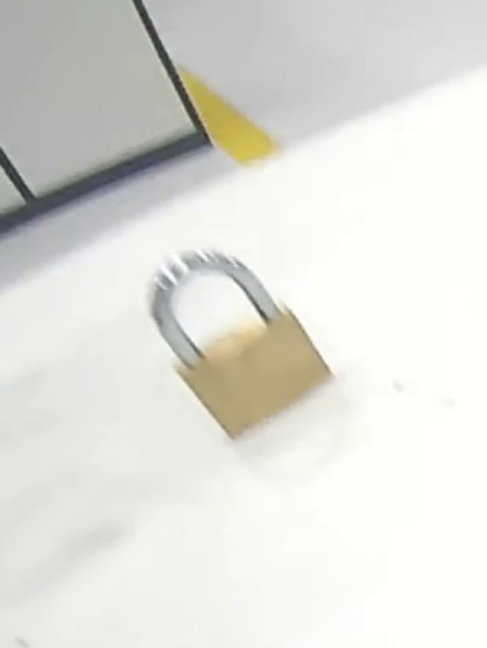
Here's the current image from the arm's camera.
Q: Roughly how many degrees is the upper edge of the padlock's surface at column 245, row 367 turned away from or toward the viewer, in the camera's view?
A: toward the viewer by 18 degrees
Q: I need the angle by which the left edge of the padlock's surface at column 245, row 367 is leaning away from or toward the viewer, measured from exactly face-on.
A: toward the viewer by 18 degrees
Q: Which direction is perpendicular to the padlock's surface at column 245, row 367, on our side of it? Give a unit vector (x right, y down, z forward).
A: (0.29, 0.26, -0.92)
